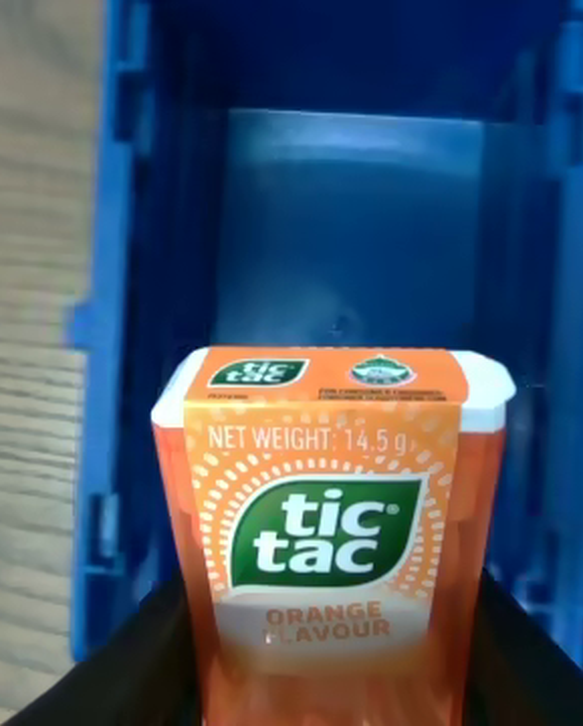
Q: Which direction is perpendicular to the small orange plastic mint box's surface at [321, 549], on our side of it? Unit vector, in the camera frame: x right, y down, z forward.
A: (-0.07, 0.32, -0.94)
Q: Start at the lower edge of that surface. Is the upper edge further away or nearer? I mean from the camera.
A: nearer
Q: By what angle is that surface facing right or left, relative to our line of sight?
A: 2° left
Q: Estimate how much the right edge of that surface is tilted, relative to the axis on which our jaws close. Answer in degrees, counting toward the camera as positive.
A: -2
